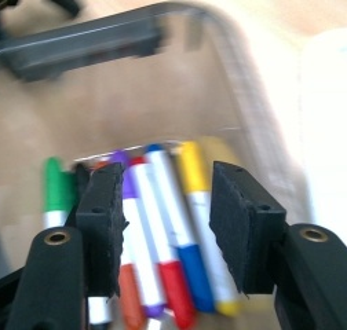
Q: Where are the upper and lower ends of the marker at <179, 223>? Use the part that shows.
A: <153, 144> and <207, 313>
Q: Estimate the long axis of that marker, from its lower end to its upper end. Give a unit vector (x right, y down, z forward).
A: (-0.30, -0.88, 0.36)
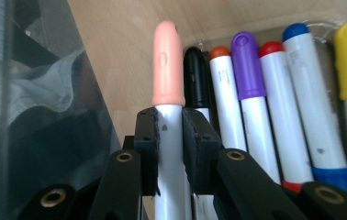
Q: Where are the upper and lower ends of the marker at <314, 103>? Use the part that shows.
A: <292, 24> and <338, 189>
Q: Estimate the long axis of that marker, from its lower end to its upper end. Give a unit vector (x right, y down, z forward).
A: (-0.16, -0.98, 0.12)
